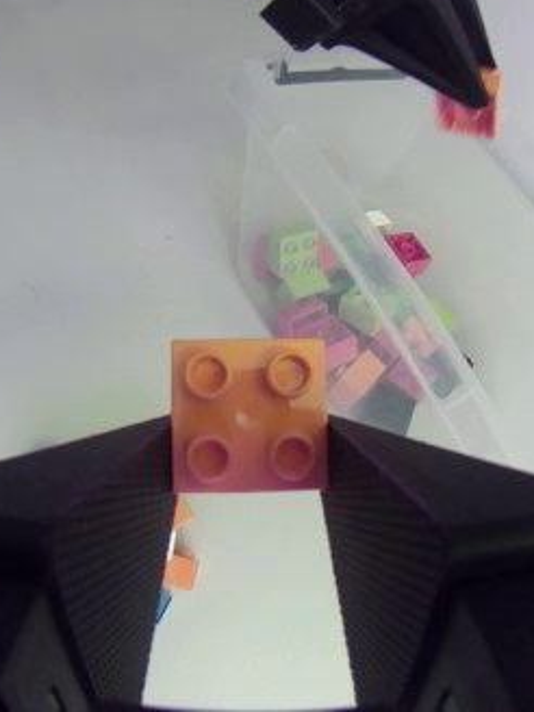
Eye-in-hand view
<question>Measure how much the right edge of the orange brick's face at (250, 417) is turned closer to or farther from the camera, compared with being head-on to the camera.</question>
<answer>0°</answer>
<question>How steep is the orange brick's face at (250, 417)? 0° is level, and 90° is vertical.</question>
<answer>25°</answer>
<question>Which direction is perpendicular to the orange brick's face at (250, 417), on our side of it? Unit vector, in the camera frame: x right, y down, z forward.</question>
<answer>(0.03, -0.06, -1.00)</answer>
